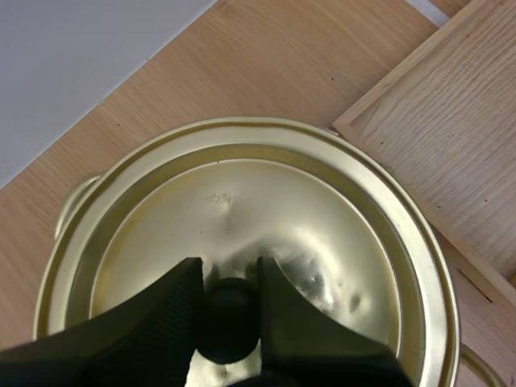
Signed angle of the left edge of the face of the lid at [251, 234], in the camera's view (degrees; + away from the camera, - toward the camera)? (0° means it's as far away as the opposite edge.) 0
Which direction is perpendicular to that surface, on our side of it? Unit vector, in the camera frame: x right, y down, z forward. x=0.02, y=-0.06, z=-1.00
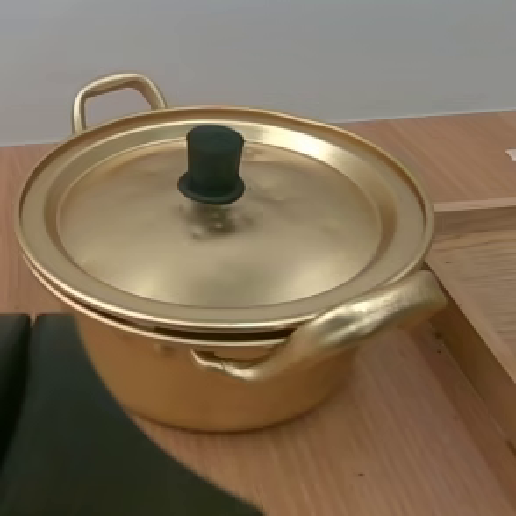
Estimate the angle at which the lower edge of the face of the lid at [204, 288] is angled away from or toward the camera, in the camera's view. 52 deg toward.
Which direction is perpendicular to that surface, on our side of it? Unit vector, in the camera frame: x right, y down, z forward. x=0.03, y=-0.81, z=-0.59
